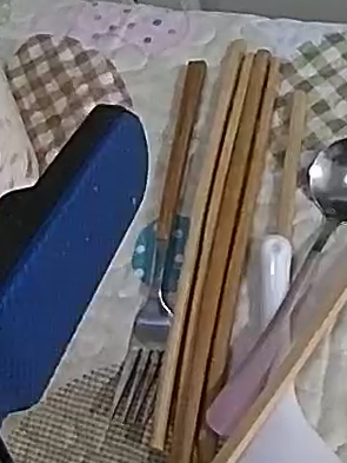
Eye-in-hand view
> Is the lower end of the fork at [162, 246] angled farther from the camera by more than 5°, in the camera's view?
No.
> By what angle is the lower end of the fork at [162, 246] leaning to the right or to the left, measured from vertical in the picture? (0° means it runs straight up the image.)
9° left.
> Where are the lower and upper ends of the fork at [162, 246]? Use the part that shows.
[138, 430] and [196, 61]
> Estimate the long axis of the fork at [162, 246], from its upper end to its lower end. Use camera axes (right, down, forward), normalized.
[-0.17, 0.90, -0.39]
